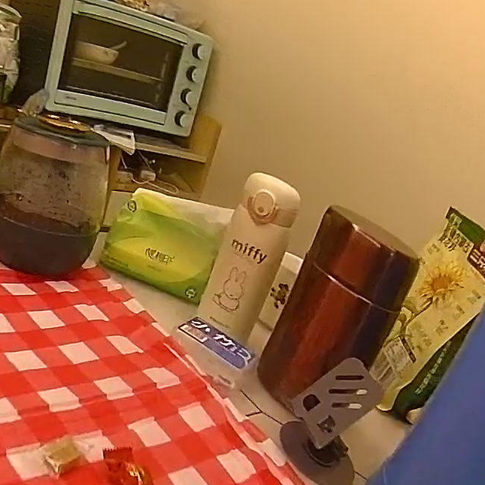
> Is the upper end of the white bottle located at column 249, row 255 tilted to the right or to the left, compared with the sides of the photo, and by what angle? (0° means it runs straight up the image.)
Right by 19°
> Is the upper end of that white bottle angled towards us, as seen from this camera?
Yes
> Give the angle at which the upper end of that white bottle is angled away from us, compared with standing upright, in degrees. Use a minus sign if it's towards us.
-1
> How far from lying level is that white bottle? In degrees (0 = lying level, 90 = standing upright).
87°
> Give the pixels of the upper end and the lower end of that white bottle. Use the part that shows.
column 275, row 177 and column 220, row 333
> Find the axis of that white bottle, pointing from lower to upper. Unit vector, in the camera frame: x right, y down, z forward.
x=0.34, y=-0.90, z=-0.27
